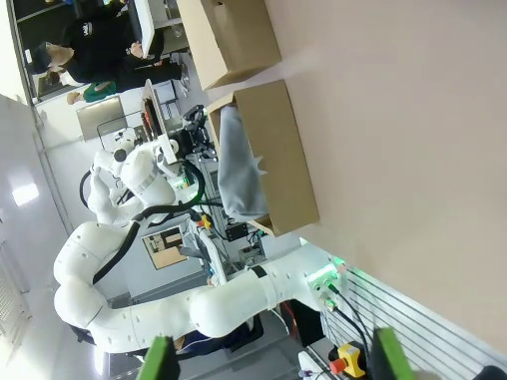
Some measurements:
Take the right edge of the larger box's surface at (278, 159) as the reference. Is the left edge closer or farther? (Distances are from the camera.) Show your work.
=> Normal (right, down, forward): [0.32, 0.10, -0.94]
Result: closer
